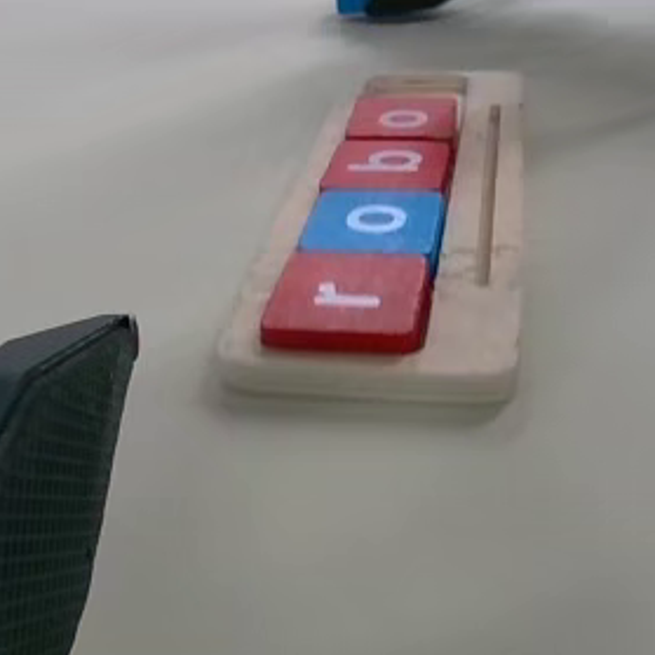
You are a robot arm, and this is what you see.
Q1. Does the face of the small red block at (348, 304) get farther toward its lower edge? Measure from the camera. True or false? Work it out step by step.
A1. Normal (right, down, forward): x=-0.09, y=-0.82, z=-0.57
Result: False.

